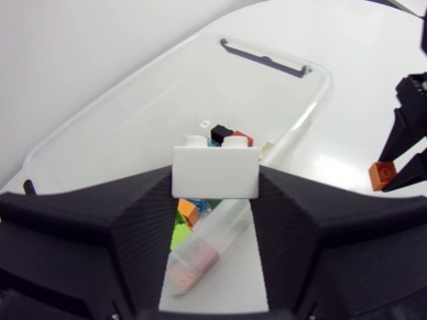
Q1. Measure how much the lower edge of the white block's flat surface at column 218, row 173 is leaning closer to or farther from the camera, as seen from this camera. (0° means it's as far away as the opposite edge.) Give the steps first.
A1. Normal (right, down, forward): [0.04, 0.10, -0.99]
Result: 9° farther from the camera.

